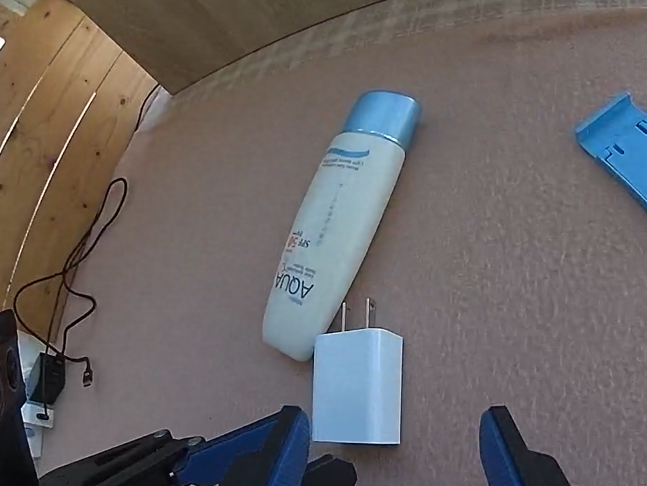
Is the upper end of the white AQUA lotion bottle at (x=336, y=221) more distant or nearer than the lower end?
more distant

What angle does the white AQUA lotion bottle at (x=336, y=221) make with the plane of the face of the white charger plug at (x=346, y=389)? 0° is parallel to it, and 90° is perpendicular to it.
4 degrees

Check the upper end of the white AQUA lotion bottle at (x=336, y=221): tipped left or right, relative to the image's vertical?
right

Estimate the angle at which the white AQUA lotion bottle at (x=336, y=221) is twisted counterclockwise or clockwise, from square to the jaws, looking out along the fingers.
clockwise by 22 degrees

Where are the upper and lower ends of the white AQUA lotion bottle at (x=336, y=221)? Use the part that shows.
(x=395, y=90) and (x=284, y=355)

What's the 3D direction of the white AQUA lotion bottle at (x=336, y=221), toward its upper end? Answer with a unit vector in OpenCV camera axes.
x=0.37, y=-0.92, z=0.11

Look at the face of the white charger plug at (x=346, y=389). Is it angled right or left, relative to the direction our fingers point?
left

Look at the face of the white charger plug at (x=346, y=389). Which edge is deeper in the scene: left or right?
left

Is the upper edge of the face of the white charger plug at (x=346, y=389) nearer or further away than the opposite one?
further away

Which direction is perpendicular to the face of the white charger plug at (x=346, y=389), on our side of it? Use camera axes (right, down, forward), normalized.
x=-0.59, y=-0.40, z=-0.70

